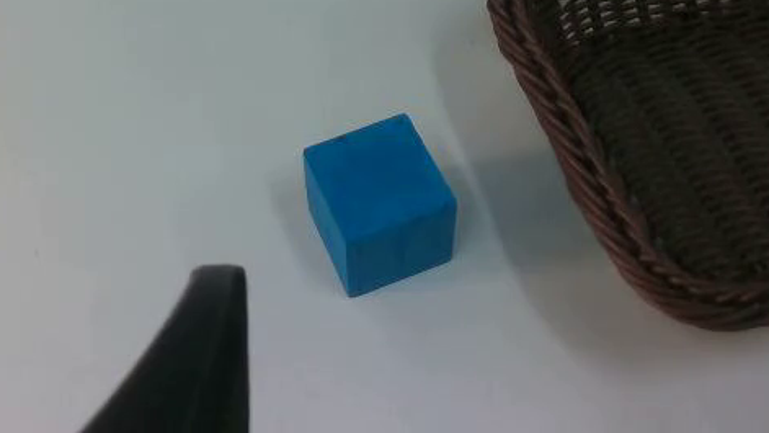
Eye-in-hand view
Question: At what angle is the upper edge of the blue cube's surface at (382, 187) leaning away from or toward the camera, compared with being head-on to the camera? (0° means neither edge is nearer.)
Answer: 32° away.

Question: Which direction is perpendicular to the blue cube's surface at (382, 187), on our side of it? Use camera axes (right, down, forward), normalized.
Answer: (0.01, -0.50, -0.87)

